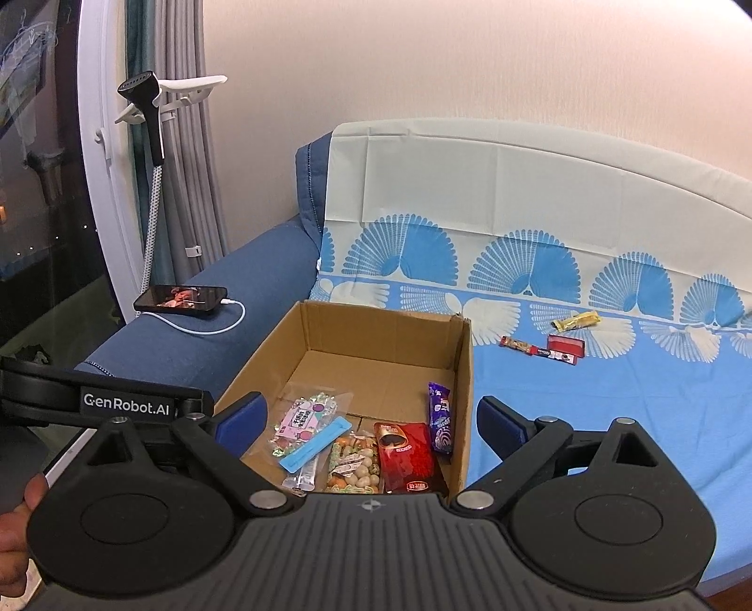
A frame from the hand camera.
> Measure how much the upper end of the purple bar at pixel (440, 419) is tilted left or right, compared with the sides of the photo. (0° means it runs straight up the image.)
3° left
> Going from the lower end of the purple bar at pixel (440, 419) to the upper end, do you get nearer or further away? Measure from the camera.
Further away
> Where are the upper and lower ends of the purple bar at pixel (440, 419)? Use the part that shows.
(437, 381) and (442, 456)
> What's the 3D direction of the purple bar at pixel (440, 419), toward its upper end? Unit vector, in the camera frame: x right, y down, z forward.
(0.07, -0.57, 0.82)
